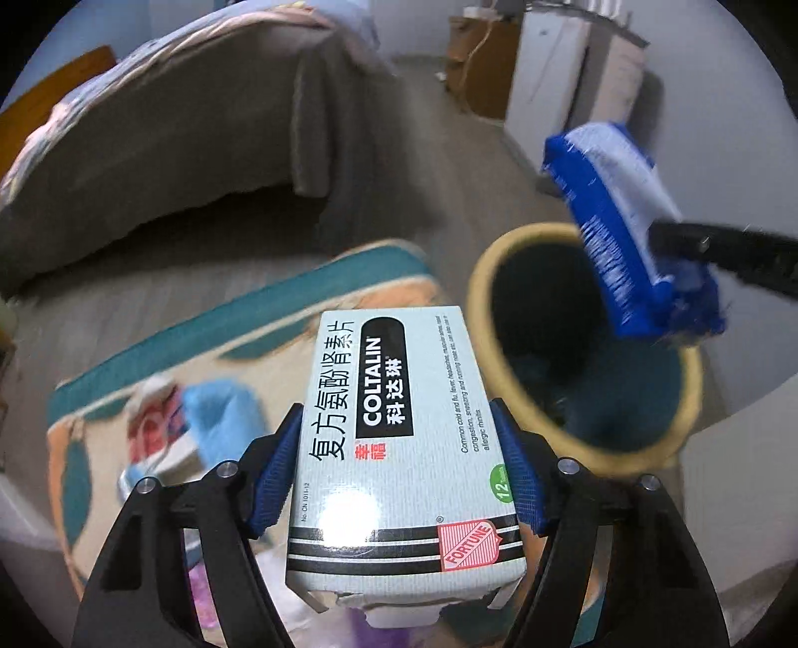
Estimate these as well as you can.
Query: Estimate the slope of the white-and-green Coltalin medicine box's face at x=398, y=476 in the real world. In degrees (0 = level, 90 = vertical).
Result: 18°
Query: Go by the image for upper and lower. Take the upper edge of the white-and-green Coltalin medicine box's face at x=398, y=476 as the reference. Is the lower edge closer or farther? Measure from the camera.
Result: closer
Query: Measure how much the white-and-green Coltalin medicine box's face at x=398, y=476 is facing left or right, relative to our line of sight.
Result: 1° left
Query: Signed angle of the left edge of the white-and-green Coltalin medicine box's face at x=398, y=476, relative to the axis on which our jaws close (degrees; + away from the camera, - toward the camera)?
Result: 2
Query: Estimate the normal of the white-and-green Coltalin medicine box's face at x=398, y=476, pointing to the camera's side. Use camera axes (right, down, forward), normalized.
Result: (-0.02, -0.76, -0.65)
